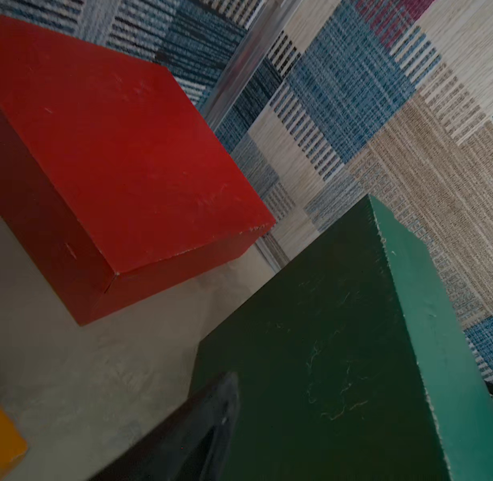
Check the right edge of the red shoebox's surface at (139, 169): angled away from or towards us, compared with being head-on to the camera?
Away from us.
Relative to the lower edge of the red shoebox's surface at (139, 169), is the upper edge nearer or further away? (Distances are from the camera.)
Further away.
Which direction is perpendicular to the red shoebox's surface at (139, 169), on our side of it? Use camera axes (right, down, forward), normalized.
(0.50, -0.55, -0.66)
